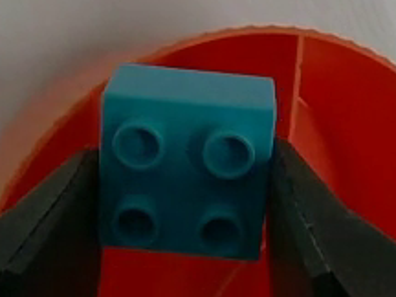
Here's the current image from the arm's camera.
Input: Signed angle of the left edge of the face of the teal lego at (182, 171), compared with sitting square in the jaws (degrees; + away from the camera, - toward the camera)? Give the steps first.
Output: Normal (right, down, forward): [-0.08, 0.33, -0.94]
Line between the fingertips: [1.00, -0.01, -0.03]
Result: 3
